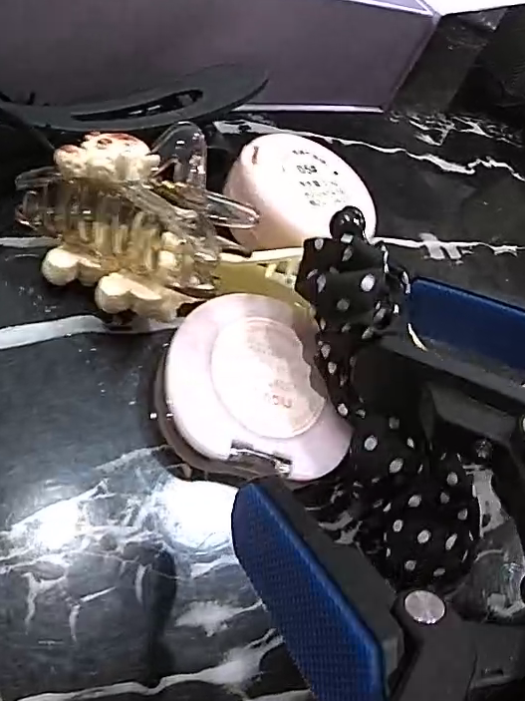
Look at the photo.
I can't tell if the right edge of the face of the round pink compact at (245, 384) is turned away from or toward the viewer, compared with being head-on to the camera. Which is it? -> away
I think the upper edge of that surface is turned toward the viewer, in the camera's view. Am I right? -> no
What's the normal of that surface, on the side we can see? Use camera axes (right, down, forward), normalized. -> (0.43, -0.42, -0.80)
